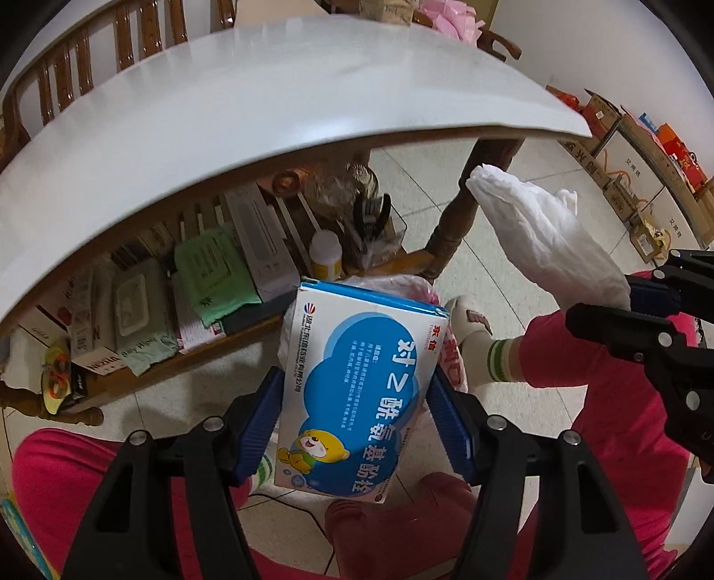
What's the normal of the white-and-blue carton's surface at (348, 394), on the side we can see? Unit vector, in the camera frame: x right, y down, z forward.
x=-0.01, y=0.09, z=-1.00
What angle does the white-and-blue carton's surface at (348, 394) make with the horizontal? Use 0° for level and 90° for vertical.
30 degrees.
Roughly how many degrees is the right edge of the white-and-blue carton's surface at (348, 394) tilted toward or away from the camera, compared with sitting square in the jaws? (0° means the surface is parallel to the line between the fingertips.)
Toward by 2 degrees.
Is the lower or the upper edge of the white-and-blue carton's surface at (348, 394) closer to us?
Upper.
